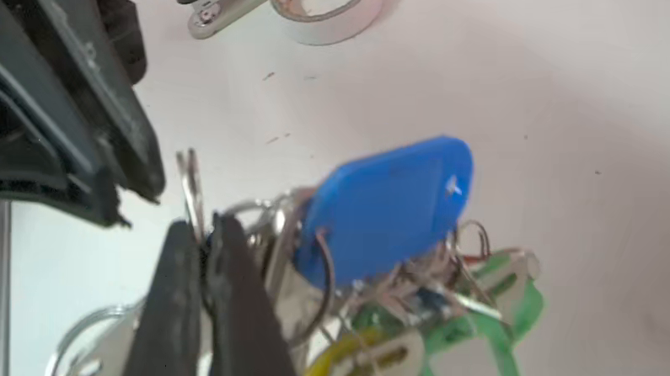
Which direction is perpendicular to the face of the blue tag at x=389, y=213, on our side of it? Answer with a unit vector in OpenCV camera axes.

x=0.67, y=0.41, z=-0.62

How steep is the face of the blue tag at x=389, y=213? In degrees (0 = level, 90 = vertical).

84°

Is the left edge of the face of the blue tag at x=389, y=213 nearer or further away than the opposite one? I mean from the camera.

nearer

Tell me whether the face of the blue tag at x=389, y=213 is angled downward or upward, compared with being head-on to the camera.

down

